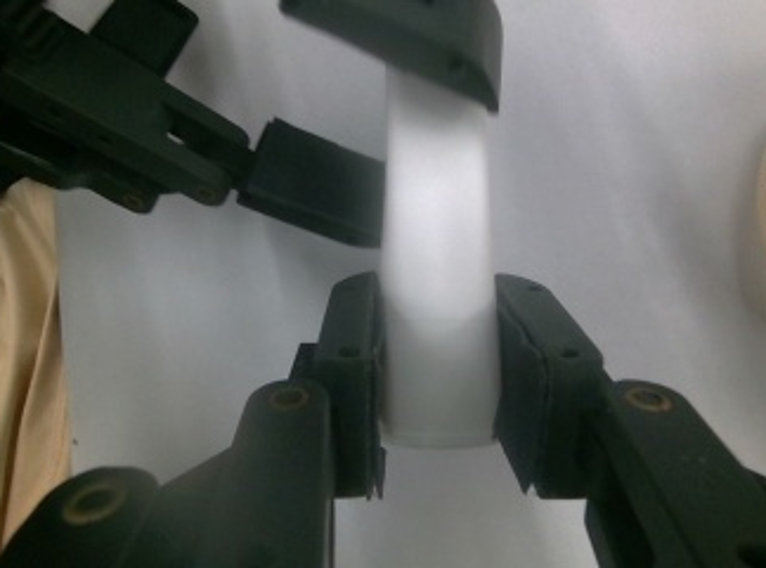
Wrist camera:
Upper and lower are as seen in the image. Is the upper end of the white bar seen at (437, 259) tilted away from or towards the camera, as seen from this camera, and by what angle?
Away by 9°
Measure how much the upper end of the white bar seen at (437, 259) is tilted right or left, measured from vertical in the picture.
Left by 1°
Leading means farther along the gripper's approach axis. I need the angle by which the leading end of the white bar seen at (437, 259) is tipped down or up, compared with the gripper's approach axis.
Up by 67°
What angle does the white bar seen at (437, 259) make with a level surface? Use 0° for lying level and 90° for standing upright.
5°
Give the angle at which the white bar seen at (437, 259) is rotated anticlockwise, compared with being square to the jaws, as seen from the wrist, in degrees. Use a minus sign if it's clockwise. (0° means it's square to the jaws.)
1
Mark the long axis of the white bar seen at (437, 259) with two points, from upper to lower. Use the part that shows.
(432, 67) and (441, 446)
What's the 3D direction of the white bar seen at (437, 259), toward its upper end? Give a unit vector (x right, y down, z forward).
x=-0.01, y=-1.00, z=0.09
